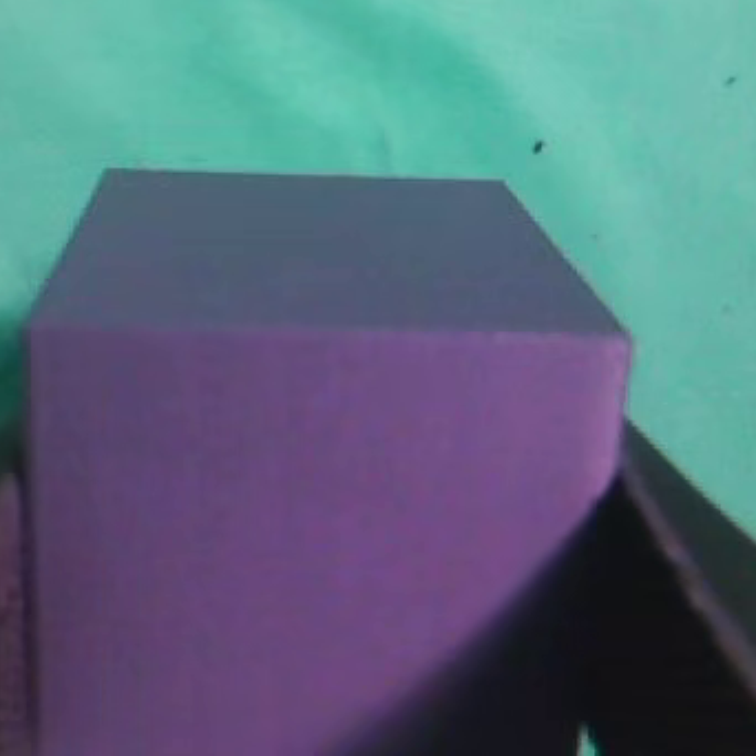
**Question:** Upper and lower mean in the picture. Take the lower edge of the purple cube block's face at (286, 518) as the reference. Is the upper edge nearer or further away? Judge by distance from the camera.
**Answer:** Nearer.

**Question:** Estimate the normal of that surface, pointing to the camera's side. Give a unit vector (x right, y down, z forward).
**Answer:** (0.16, 0.38, -0.91)

